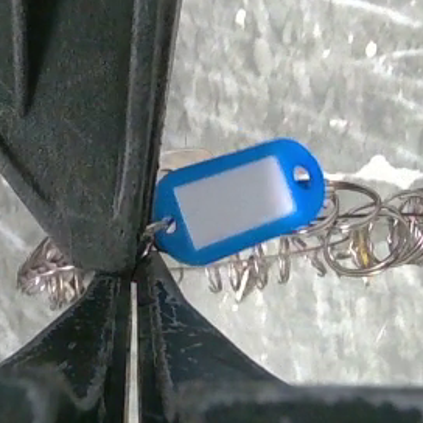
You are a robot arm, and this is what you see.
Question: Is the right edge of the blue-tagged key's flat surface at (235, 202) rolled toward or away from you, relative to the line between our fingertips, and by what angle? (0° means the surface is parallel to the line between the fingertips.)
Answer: 5° away

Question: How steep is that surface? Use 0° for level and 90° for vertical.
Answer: 30°

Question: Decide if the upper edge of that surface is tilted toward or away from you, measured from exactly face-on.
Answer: Away

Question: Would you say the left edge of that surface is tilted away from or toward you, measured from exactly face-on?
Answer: Toward

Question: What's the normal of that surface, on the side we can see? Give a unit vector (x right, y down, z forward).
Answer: x=0.18, y=-0.18, z=-0.97

